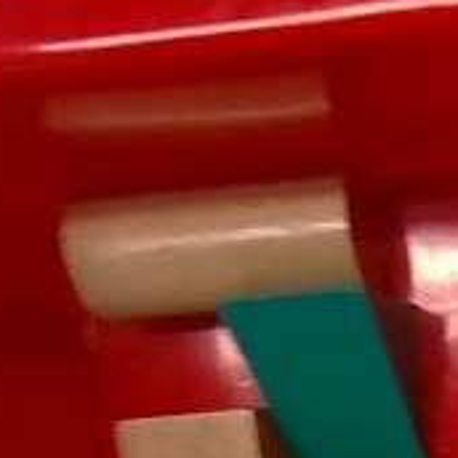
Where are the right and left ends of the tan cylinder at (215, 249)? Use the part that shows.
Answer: (351, 223) and (70, 277)
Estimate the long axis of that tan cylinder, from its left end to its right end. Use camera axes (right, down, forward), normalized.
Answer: (0.91, -0.23, -0.34)
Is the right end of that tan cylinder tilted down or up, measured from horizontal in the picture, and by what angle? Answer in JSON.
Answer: {"direction": "up", "degrees": 11}
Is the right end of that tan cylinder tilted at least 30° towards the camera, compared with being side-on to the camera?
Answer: No
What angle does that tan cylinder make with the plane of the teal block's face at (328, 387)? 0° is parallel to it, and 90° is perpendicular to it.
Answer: 0°
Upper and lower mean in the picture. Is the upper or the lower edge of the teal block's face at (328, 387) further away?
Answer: The lower edge
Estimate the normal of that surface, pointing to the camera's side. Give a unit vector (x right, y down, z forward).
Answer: (-0.18, 0.52, -0.84)
